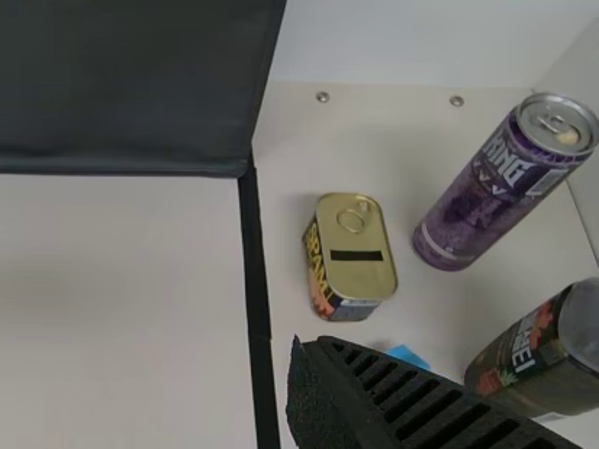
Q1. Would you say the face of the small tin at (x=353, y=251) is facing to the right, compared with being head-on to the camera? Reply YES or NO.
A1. YES

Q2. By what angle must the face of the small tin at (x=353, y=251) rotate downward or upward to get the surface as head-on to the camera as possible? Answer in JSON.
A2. {"turn": "down", "degrees": 34}

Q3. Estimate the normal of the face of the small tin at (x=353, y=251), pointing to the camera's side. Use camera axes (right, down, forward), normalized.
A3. x=0.25, y=-0.56, z=-0.79

